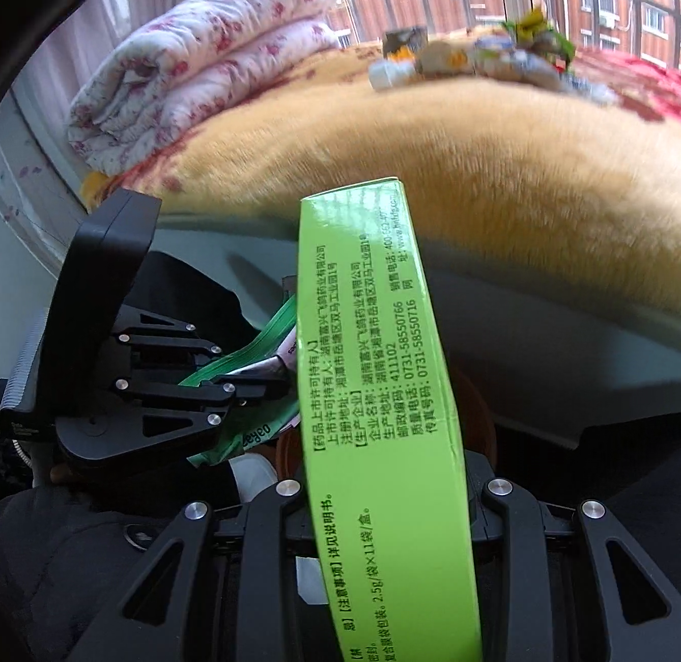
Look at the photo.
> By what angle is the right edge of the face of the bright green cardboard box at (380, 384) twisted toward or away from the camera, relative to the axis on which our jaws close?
Toward by 5 deg.
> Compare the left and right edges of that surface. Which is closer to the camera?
Right.
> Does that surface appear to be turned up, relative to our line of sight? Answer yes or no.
Yes.
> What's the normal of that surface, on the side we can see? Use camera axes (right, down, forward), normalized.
x=-0.25, y=-0.35, z=-0.90
